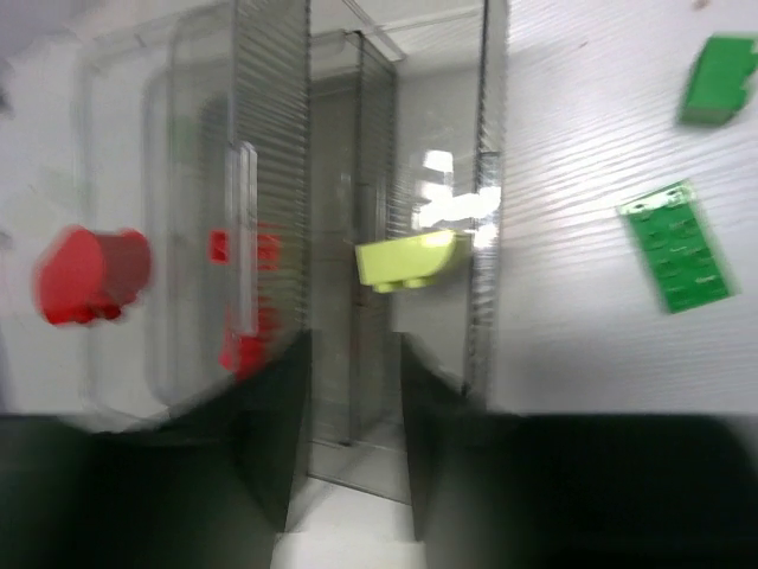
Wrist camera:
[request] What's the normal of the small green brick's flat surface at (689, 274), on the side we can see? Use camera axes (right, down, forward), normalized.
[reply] x=-0.42, y=0.12, z=-0.90
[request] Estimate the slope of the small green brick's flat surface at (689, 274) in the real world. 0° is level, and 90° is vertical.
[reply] 4 degrees
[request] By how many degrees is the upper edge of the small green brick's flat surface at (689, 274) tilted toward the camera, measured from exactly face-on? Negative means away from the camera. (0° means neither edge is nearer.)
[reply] 6
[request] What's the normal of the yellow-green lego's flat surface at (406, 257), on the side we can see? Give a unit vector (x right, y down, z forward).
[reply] x=-0.39, y=0.01, z=-0.92
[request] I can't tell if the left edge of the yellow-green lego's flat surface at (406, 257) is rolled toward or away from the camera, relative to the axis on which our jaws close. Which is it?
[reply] Away
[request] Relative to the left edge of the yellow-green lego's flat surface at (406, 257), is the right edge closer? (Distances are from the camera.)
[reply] Yes
